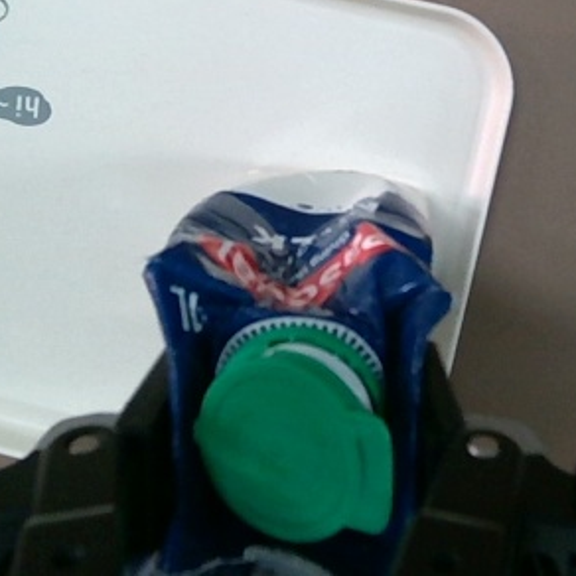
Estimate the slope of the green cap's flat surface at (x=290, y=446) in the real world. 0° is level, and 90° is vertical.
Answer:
7°
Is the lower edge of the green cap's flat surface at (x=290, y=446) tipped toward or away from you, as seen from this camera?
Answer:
away
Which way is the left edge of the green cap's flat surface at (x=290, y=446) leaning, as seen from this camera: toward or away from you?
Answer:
away
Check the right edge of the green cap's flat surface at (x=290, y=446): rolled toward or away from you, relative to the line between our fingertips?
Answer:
toward
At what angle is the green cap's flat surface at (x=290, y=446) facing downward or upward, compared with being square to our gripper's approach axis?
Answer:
6° up
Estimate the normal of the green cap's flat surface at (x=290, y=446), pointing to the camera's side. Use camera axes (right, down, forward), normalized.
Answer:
[-0.22, 0.23, -0.95]
